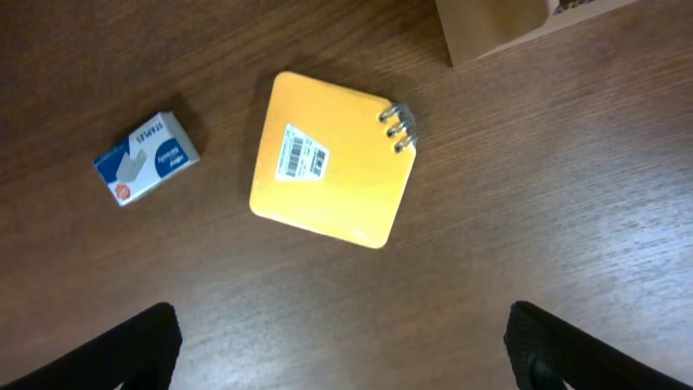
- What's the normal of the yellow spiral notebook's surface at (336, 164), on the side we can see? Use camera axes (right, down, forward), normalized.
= [-0.09, 0.26, -0.96]
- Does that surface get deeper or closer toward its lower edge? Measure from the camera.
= Deeper
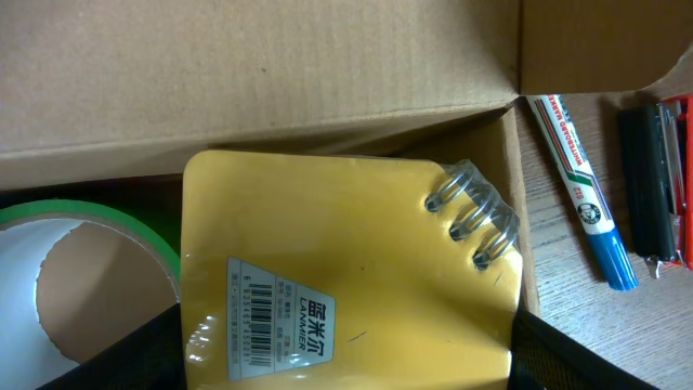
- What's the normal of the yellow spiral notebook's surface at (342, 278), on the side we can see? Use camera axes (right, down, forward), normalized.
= [0.01, 0.05, -1.00]
